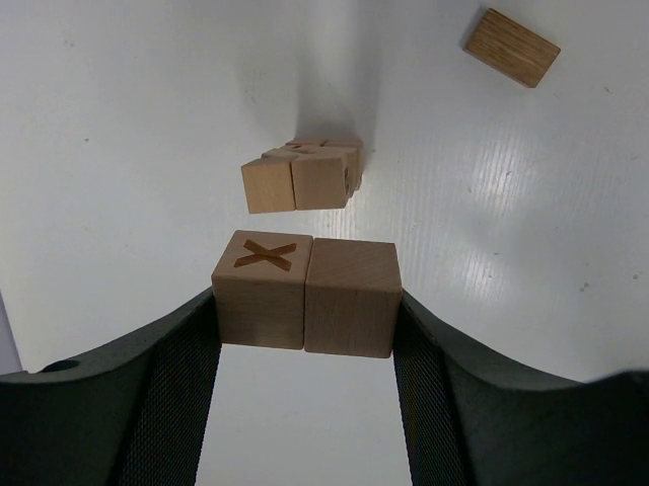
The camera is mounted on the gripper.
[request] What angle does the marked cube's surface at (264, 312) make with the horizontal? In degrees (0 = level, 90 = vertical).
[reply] 8 degrees
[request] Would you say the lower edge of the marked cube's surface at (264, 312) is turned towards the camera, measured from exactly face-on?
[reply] no
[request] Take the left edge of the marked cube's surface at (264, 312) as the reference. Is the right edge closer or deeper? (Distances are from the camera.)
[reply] closer
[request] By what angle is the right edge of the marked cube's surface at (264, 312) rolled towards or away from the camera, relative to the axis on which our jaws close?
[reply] towards the camera by 5 degrees
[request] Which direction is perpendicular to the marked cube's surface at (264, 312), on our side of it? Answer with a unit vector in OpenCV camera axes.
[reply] [-0.10, 0.48, -0.87]
